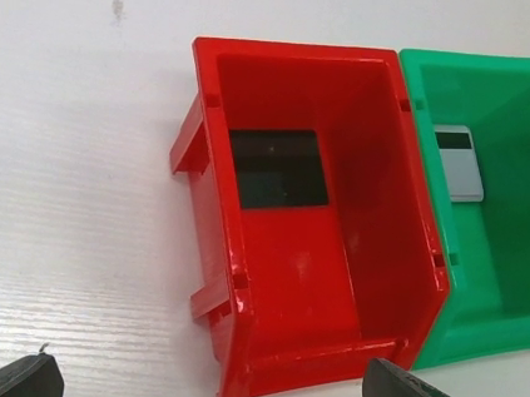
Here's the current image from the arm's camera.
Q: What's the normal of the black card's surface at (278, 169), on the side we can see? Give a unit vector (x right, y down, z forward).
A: [0.36, -0.32, -0.87]
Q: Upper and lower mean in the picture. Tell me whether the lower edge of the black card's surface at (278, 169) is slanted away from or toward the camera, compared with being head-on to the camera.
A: toward
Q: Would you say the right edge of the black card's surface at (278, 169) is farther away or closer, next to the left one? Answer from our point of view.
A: farther away
